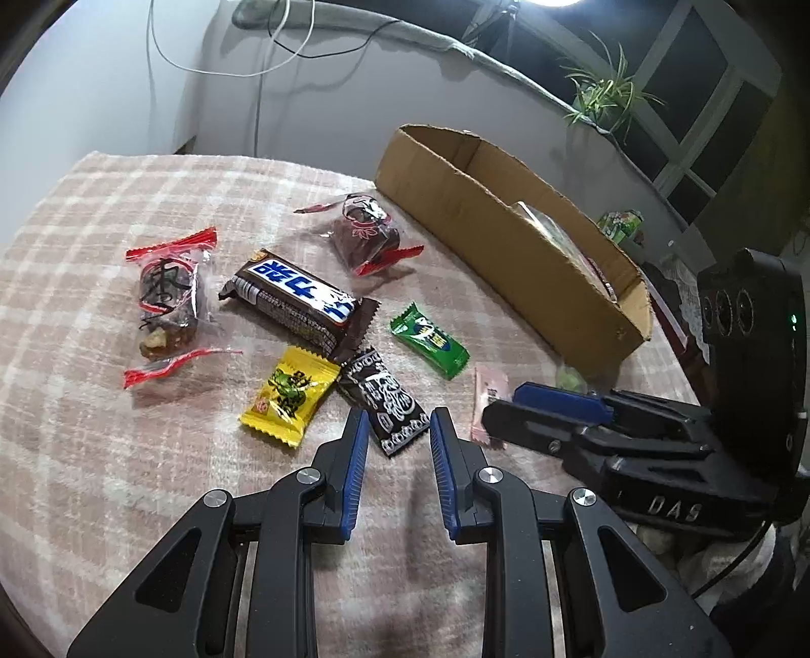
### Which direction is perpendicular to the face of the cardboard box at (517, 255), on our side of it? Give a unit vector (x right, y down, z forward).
x=-0.67, y=0.51, z=-0.53

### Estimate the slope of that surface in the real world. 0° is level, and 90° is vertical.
80°

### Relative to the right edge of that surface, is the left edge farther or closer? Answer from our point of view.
farther

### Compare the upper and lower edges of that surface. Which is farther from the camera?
lower

